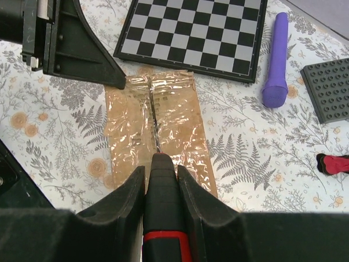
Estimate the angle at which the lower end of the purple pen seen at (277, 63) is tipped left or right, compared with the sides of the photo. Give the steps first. Ends: lower (272, 107); upper (283, 12)
Result: 6° left
